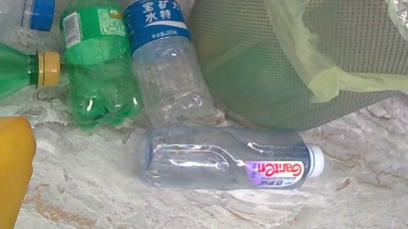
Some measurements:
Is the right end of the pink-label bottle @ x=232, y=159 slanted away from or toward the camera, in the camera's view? Away
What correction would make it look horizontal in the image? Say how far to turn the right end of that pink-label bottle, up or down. Turn it 3 degrees up
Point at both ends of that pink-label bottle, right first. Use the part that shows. x=324, y=164 and x=141, y=154
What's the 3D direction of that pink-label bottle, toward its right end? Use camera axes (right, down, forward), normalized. [0.95, 0.09, 0.31]
